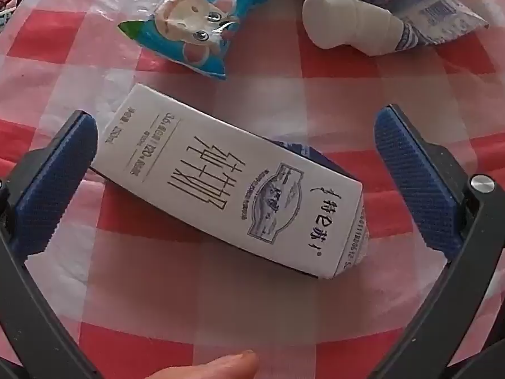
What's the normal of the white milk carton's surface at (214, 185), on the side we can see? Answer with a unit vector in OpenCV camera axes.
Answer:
[0.06, -0.16, -0.98]
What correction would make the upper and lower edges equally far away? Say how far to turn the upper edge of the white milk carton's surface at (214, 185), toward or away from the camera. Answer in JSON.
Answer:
{"turn": "toward", "degrees": 10}
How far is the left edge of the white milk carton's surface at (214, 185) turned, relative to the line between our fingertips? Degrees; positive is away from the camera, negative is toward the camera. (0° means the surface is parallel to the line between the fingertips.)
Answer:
0
